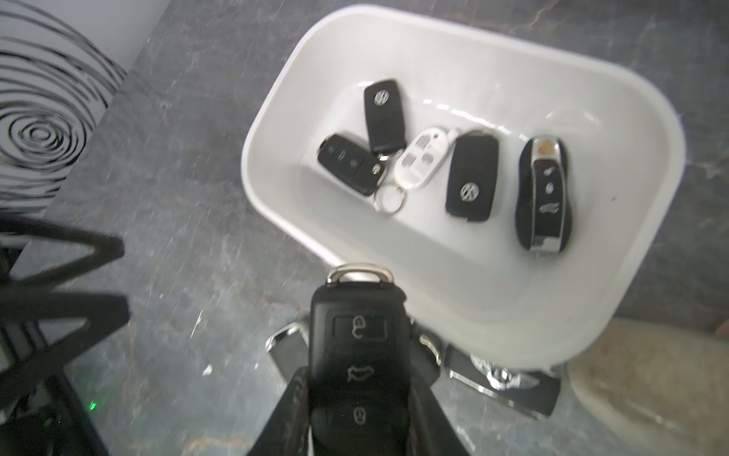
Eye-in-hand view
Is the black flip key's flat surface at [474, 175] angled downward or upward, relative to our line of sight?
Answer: Up.
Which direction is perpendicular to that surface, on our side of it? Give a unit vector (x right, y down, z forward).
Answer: (-0.25, -0.18, -0.95)
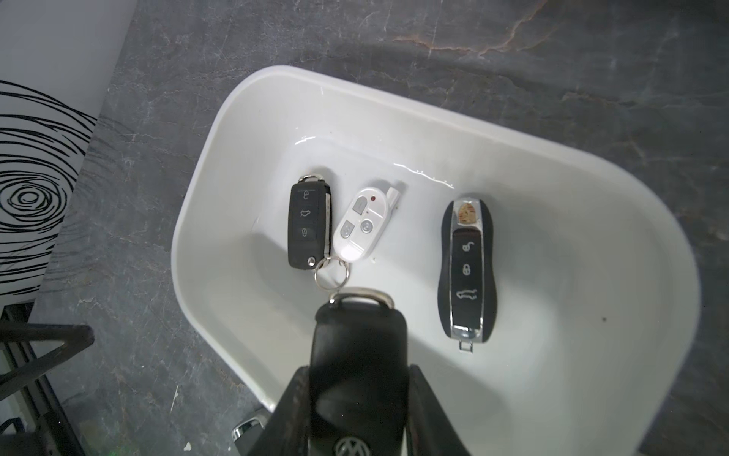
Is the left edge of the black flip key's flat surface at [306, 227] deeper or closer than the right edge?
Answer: Deeper.
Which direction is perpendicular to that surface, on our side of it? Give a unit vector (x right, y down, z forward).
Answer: (-0.34, -0.07, -0.94)
